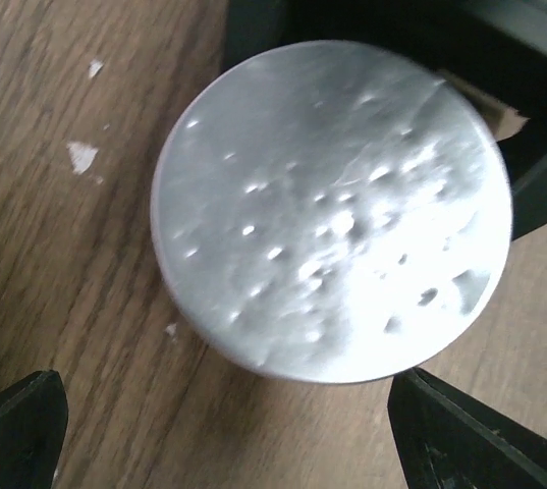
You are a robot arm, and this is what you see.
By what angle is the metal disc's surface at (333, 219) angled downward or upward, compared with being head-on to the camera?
15 degrees up
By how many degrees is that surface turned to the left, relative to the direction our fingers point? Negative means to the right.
1
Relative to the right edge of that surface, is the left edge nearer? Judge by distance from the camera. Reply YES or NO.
YES
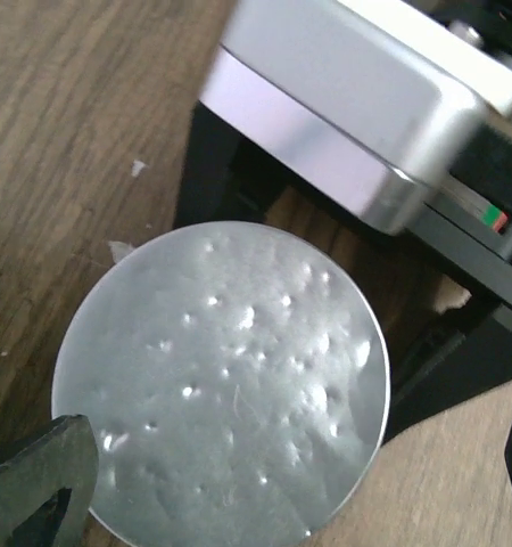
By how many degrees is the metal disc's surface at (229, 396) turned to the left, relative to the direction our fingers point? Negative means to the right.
-4
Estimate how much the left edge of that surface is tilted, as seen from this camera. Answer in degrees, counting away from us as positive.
6
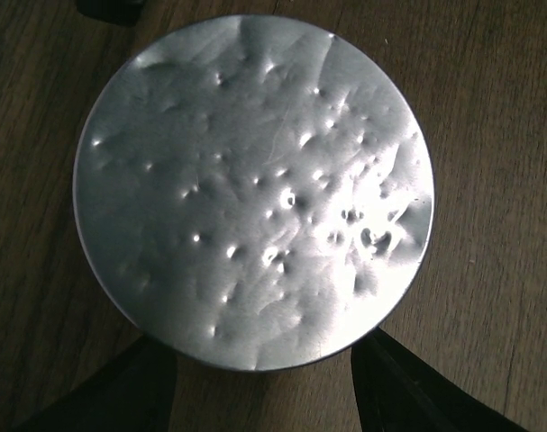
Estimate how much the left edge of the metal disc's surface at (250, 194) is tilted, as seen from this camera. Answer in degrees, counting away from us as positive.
-2
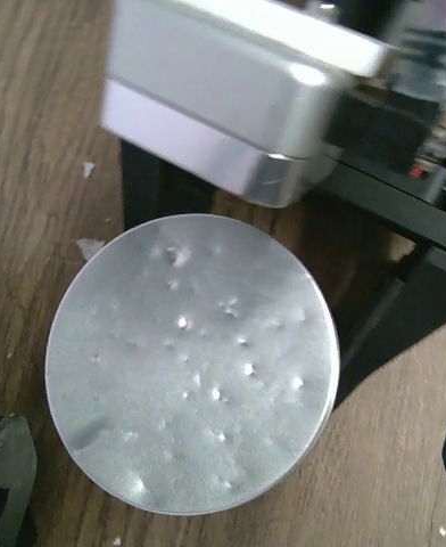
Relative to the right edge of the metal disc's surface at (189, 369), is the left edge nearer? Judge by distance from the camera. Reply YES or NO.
NO
